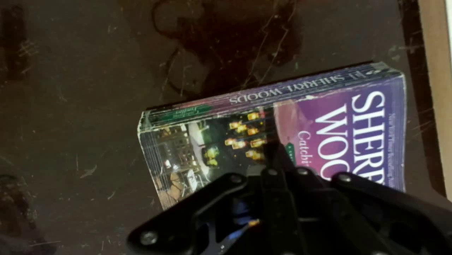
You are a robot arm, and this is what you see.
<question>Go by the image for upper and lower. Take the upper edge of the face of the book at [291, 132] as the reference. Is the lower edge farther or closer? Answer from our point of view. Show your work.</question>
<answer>Normal (right, down, forward): (0.01, 0.33, -0.94)
Result: farther</answer>
